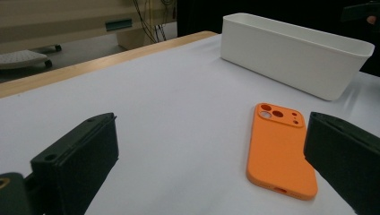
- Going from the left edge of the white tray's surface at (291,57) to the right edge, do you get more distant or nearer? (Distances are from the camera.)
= Nearer
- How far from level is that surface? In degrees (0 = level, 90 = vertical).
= 86 deg
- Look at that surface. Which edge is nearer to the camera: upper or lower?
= The upper edge
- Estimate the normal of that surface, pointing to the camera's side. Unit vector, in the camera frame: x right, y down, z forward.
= x=-0.67, y=0.47, z=-0.57
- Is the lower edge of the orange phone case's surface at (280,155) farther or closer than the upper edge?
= Closer
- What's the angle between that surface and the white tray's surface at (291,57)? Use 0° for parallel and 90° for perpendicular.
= 87 deg
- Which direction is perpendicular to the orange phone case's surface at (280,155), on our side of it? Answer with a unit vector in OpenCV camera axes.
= x=0.06, y=-0.78, z=-0.62
